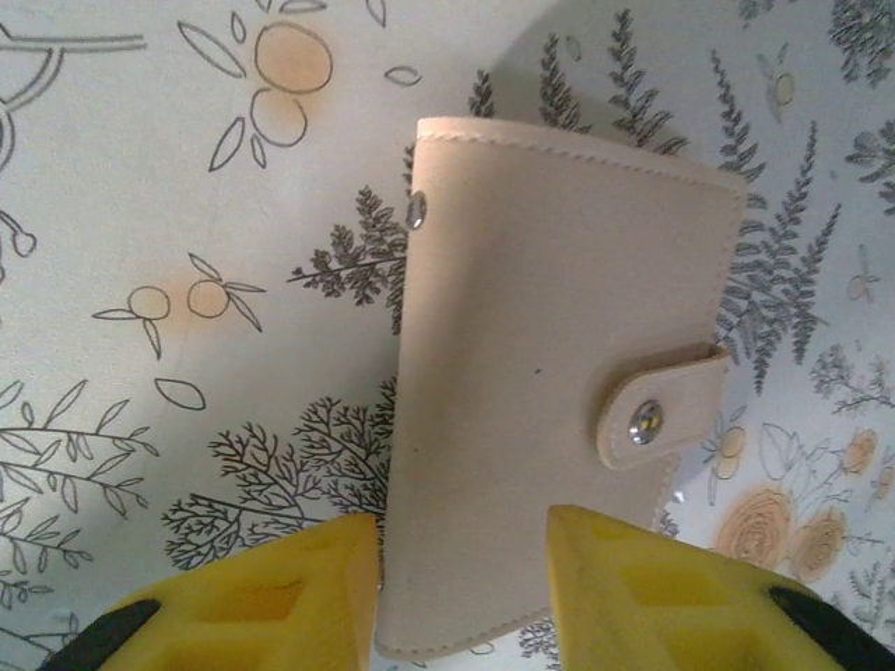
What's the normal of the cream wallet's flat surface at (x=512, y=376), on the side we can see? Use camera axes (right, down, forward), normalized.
(0.37, 0.29, -0.88)
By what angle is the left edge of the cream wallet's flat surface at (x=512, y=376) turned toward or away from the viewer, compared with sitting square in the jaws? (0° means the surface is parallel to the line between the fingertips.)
Toward by 22 degrees
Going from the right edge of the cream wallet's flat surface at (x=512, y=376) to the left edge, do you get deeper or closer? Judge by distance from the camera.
Closer
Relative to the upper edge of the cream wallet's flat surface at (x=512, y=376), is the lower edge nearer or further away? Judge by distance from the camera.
Further away
